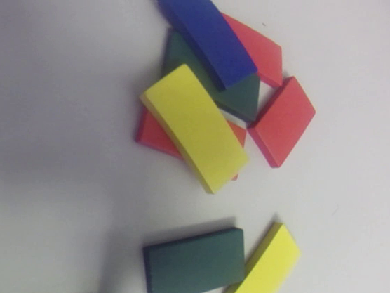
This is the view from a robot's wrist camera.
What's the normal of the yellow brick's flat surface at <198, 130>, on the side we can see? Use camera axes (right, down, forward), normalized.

(0.47, -0.09, -0.88)

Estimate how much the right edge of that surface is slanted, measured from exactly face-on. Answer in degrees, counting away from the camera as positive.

29

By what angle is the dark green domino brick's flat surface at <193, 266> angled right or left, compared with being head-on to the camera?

Right by 28°

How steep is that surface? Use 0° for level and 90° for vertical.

1°

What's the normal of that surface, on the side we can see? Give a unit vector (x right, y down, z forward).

(0.47, -0.10, -0.88)

